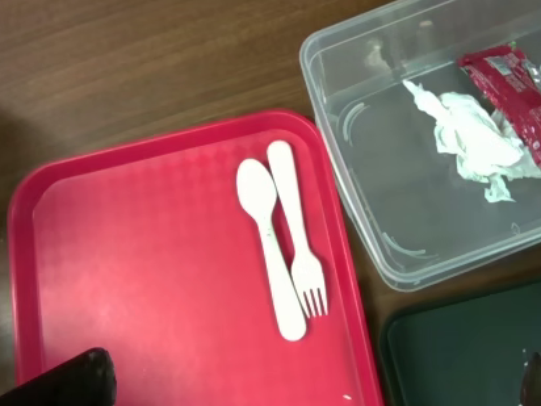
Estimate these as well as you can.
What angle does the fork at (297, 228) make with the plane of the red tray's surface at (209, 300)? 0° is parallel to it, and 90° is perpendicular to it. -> 0 degrees
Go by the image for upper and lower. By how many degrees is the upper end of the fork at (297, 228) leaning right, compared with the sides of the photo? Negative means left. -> -13
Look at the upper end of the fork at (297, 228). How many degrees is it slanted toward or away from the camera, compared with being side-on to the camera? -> 12 degrees away from the camera
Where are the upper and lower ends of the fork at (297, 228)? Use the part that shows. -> (276, 141) and (317, 316)
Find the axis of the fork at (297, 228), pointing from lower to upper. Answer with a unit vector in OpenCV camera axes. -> (-0.21, -0.94, 0.27)
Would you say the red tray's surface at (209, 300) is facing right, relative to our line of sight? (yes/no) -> no
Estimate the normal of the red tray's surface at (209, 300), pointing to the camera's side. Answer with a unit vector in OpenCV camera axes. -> (-0.21, -0.22, -0.95)
